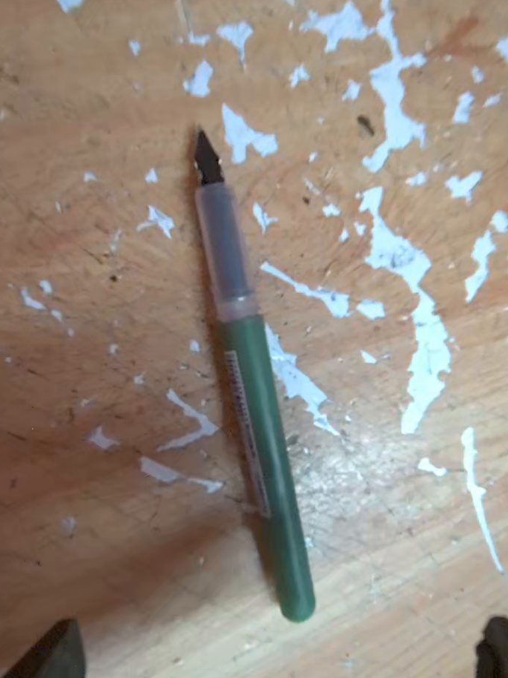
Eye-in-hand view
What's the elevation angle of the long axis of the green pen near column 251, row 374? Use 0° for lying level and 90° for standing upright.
0°

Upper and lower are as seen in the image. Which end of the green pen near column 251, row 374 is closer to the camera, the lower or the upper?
the upper end

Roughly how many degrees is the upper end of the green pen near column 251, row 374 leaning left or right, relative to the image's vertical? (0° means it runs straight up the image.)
12° left

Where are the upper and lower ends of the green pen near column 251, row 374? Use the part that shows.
column 200, row 129 and column 302, row 621

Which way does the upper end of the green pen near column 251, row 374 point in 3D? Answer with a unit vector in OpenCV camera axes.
x=-0.21, y=-0.97, z=-0.08

